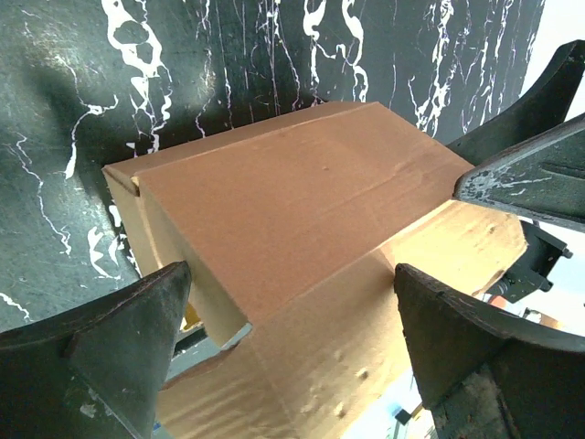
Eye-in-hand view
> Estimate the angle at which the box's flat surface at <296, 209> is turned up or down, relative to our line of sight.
up by 47°
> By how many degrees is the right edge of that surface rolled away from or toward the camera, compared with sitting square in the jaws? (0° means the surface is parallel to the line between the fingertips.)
away by 8°
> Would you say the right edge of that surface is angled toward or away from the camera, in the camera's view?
away
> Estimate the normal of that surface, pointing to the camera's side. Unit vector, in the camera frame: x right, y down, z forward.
x=0.15, y=-0.71, z=-0.69
